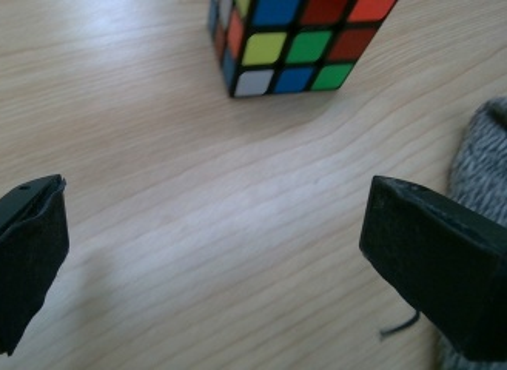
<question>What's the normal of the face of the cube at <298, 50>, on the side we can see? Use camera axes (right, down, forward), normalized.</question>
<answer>[0.24, 0.85, -0.47]</answer>
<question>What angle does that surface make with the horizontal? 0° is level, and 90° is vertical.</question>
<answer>86°</answer>
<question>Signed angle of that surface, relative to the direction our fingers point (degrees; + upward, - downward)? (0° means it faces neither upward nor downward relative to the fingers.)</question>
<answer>-42</answer>
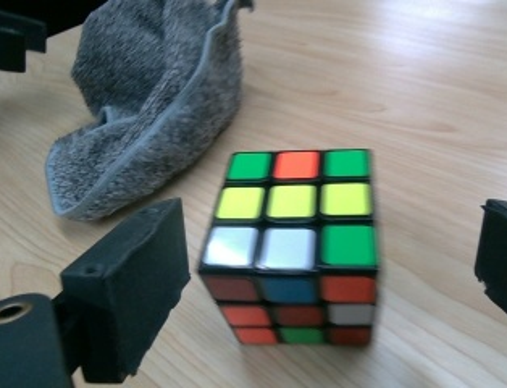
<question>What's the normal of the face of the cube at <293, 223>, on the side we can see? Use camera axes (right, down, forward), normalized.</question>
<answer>[-0.20, -0.68, -0.71]</answer>
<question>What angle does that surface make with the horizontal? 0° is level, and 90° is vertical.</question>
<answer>0°</answer>
